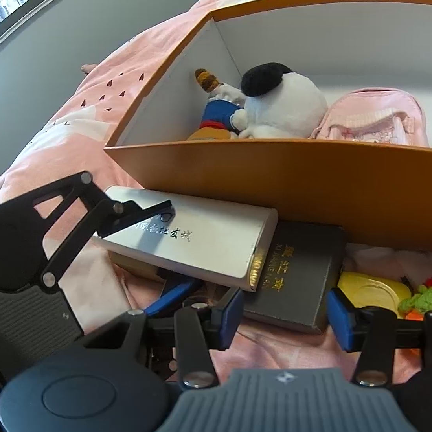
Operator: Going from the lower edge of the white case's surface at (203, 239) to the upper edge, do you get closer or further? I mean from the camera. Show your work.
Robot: Normal (right, down, forward): [-0.33, -0.50, -0.80]
Result: further
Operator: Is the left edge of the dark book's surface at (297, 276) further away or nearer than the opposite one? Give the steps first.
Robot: Normal (right, down, forward): [-0.47, -0.39, -0.79]
Result: further away
